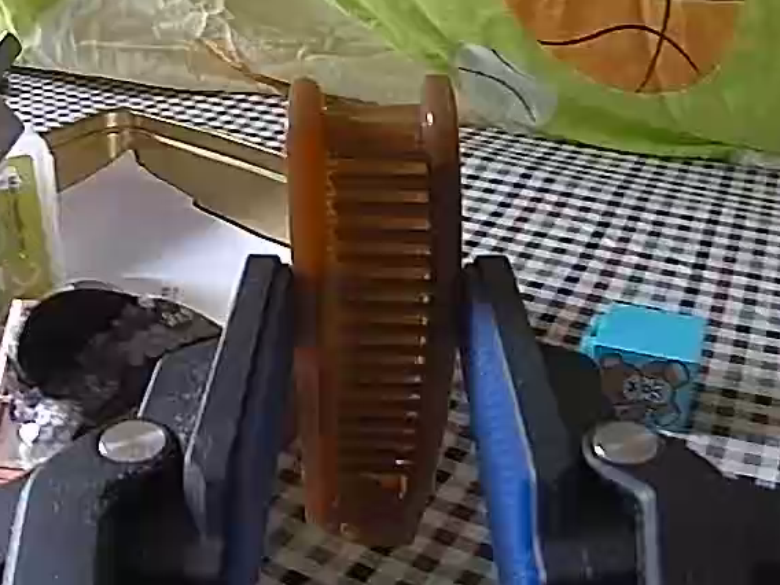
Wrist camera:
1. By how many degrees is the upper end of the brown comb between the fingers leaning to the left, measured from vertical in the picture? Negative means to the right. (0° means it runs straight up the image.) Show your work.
Ends: upper 372,75; lower 376,547
Result: 0
